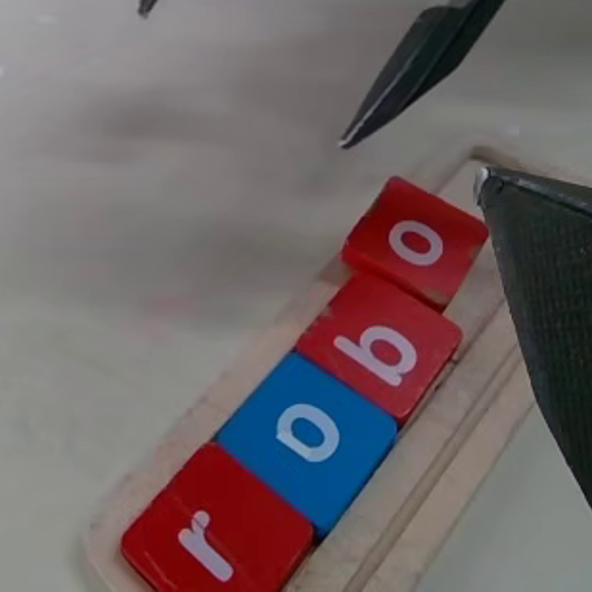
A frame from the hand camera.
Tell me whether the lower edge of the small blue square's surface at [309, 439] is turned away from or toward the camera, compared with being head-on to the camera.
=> Toward.
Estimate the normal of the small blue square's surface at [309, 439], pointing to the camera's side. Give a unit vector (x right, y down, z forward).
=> x=-0.04, y=-0.57, z=-0.82
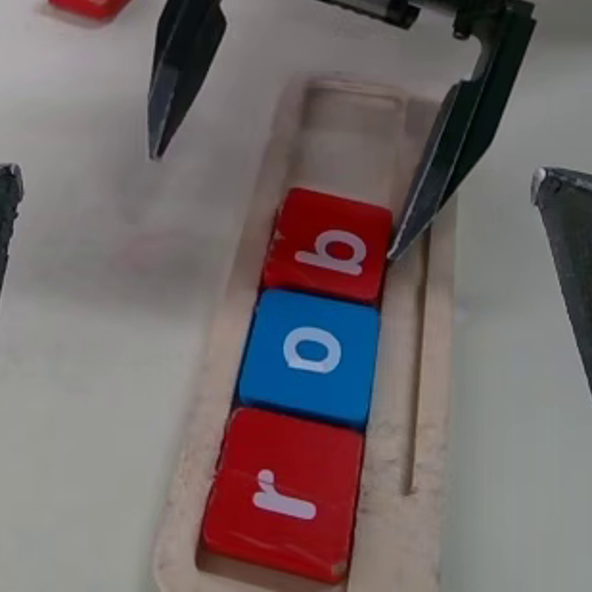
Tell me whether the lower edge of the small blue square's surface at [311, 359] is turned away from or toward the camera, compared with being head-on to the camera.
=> Toward.
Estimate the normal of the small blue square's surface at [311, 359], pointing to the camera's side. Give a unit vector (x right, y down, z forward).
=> x=0.03, y=-0.51, z=-0.86
